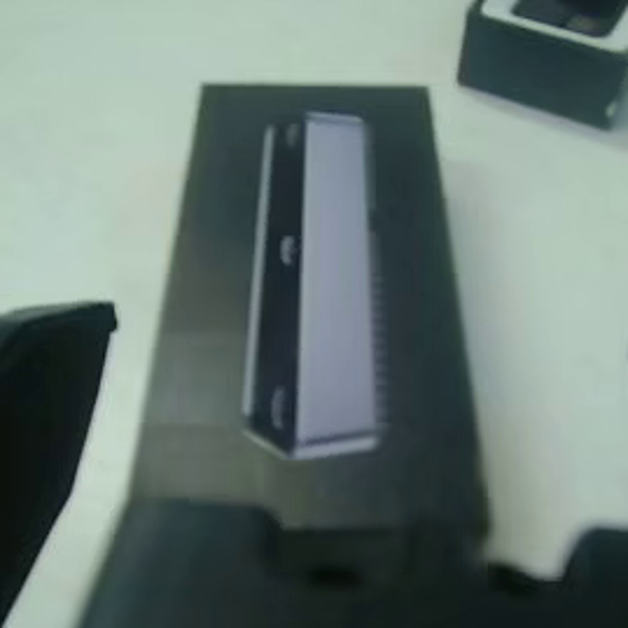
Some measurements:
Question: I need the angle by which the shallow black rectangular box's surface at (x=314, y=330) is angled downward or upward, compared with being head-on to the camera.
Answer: 40 degrees upward

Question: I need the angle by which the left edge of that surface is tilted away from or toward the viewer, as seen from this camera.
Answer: 2 degrees away from the viewer

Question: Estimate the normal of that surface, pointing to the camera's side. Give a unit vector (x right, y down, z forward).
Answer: (-0.03, -0.67, -0.75)

